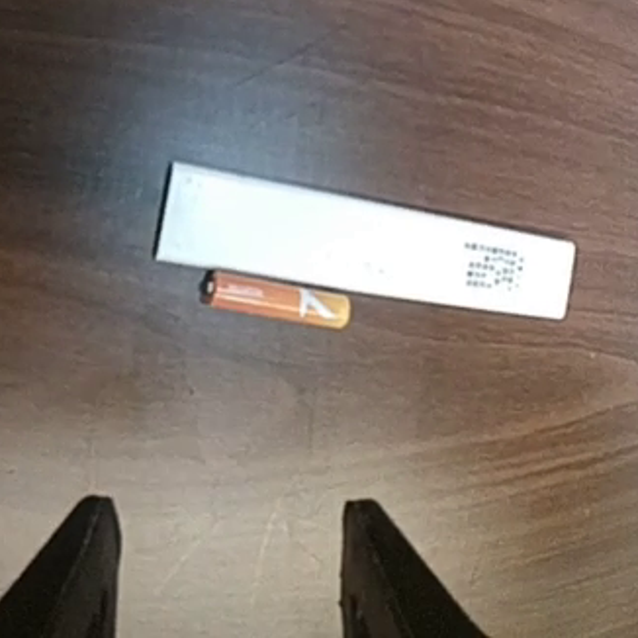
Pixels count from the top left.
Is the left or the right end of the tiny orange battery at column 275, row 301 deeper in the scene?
right
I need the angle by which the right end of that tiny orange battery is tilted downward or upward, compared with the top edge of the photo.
down by 11°
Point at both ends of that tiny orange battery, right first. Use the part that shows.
column 349, row 314 and column 202, row 286
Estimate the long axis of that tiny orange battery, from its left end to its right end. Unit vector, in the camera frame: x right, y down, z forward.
[0.92, 0.17, 0.37]
